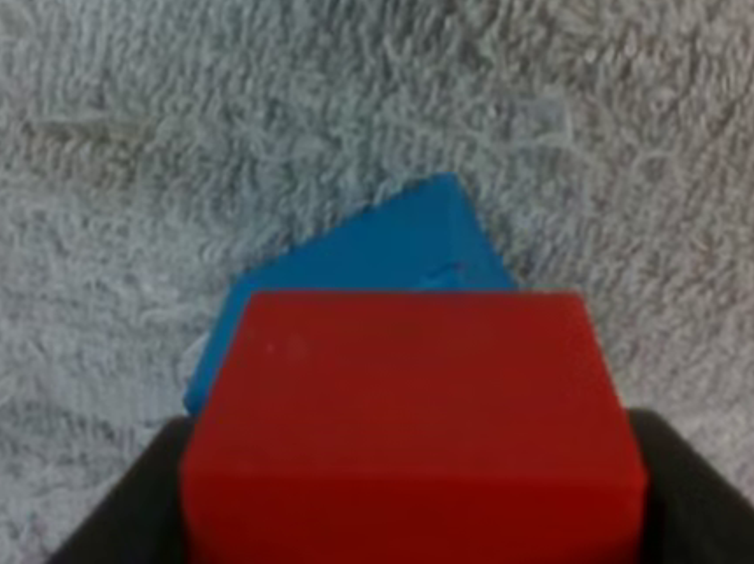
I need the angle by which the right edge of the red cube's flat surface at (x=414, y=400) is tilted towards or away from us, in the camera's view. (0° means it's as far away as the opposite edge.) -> 0°.
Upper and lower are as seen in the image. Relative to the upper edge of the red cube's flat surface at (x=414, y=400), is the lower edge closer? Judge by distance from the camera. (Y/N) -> Y
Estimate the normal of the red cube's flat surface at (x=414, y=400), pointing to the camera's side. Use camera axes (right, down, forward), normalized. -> x=-0.01, y=-0.86, z=-0.50
